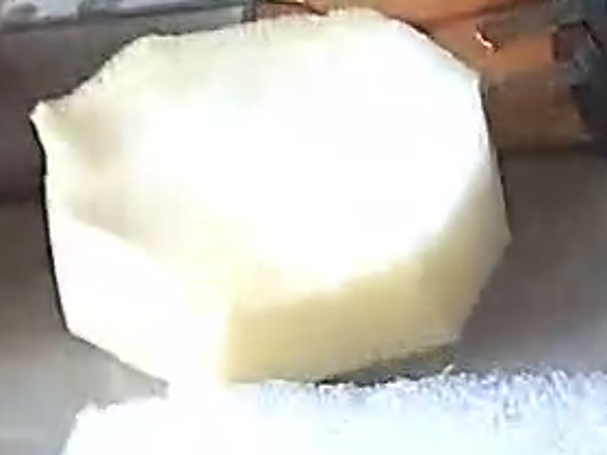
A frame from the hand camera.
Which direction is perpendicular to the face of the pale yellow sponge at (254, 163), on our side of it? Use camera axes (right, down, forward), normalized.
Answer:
(-0.13, -0.69, -0.72)
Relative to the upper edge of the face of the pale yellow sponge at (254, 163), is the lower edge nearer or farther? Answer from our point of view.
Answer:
Nearer.
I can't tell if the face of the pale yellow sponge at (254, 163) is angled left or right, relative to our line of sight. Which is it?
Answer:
Left.
